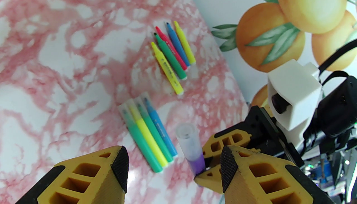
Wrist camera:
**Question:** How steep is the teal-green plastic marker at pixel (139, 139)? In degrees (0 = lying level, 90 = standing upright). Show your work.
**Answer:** Ends: upper (120, 104); lower (159, 172)
Axis, lower to upper (right, down, forward): (-0.44, -0.88, -0.17)
Up: (0.76, -0.22, -0.61)
Result: 2°

